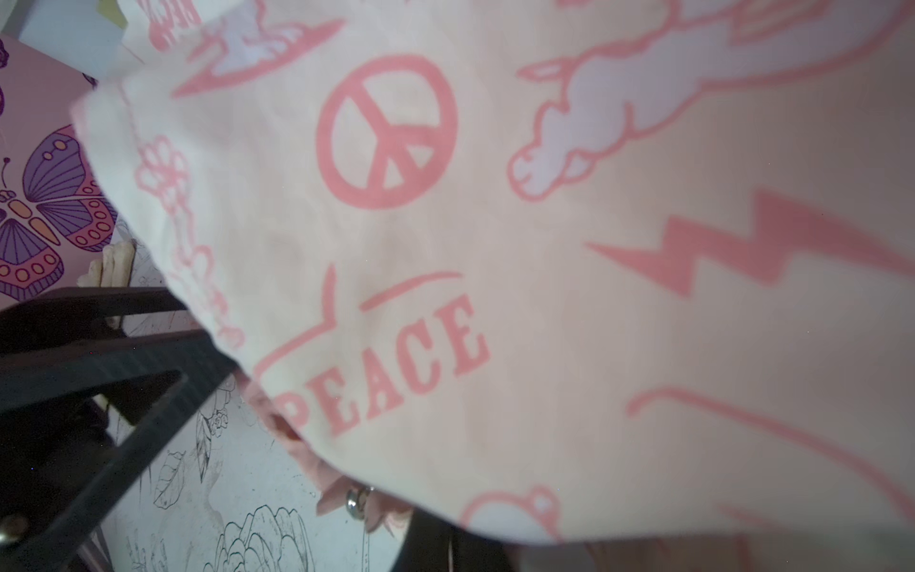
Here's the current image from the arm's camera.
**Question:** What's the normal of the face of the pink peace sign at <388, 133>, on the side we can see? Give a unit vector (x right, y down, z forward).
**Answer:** x=-0.16, y=-0.08, z=-0.98

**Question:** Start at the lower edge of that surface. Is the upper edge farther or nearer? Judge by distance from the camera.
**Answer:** Farther.

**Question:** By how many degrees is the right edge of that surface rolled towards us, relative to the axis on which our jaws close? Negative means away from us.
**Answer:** 10

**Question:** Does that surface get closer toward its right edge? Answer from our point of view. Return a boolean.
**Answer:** True

